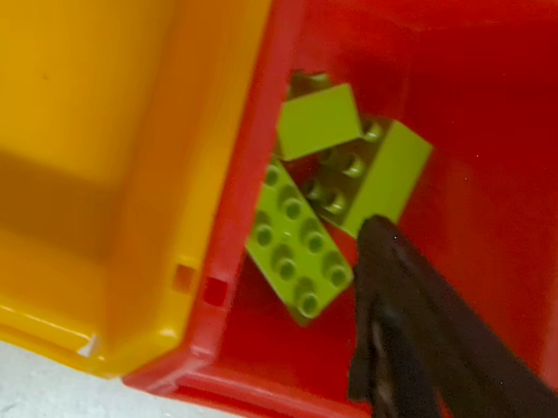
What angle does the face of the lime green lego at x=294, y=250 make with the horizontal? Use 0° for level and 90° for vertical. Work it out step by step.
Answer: Normal (right, down, forward): [0.39, 0.38, -0.84]
Up: [0.42, 0.26, -0.87]
Result: 7 degrees
